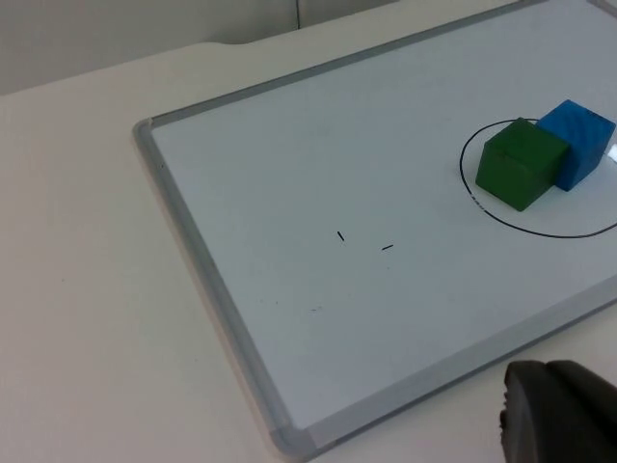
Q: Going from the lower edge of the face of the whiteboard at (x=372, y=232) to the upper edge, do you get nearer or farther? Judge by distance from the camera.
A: farther
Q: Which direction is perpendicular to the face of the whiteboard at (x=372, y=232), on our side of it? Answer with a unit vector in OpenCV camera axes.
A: [-0.05, -0.67, -0.74]
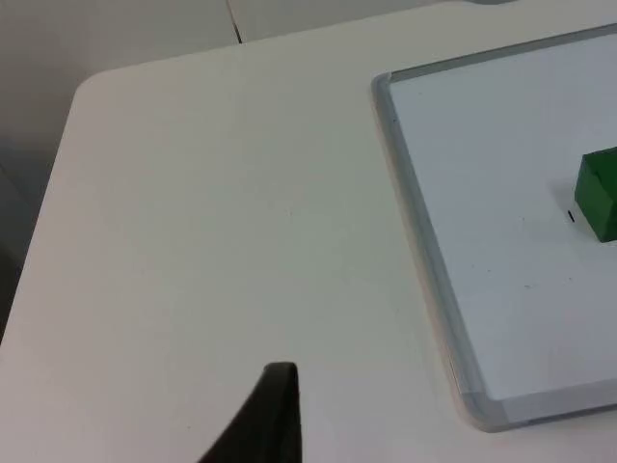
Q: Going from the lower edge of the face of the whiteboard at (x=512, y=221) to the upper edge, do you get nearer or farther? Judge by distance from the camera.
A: farther
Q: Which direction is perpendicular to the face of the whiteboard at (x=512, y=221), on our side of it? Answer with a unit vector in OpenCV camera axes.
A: [-0.18, -0.65, -0.74]
